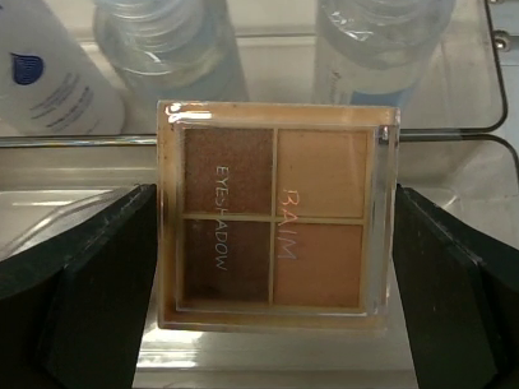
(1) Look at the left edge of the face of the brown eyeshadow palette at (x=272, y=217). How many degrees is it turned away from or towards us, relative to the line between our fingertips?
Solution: 1° towards
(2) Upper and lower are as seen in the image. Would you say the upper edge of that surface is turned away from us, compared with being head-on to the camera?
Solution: no
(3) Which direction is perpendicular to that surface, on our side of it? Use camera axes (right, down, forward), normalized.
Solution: [-0.02, 0.17, -0.98]
